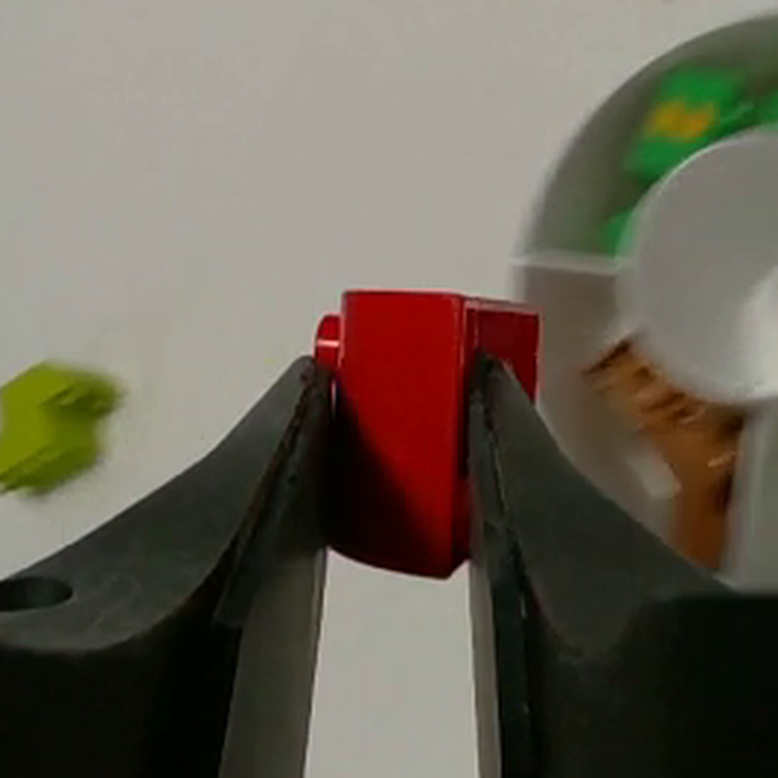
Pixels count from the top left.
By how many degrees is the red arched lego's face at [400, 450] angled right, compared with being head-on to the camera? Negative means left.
-23
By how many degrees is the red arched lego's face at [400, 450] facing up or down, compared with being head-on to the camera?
6° up
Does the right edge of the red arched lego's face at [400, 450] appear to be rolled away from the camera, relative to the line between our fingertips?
no
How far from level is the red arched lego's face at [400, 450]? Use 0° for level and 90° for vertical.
10°
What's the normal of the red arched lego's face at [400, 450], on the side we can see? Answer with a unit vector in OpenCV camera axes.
[-0.40, -0.14, -0.90]
